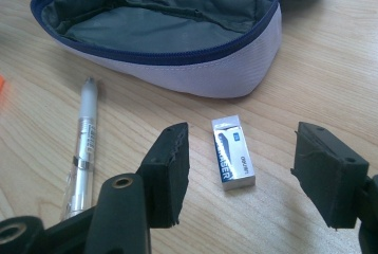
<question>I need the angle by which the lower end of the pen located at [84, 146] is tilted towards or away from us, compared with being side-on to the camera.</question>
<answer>Towards by 40 deg</answer>
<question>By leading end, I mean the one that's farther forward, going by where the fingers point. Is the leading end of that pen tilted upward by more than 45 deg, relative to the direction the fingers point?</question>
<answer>Nope</answer>
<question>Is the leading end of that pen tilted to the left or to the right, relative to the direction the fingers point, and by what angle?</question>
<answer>Left by 19 deg</answer>
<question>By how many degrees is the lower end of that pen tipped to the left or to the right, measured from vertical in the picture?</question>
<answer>Left by 6 deg</answer>
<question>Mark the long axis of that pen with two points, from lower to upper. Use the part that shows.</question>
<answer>[77, 218] and [91, 78]</answer>
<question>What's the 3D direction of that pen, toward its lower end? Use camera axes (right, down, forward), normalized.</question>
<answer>(0.19, 0.75, -0.63)</answer>
